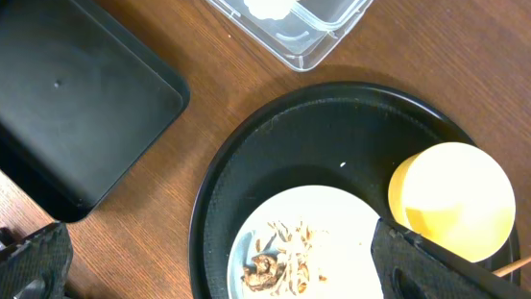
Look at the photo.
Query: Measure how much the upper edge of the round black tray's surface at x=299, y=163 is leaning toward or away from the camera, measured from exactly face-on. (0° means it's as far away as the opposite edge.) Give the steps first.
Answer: Normal (right, down, forward): [0.20, -0.04, -0.98]
Result: 0 deg.
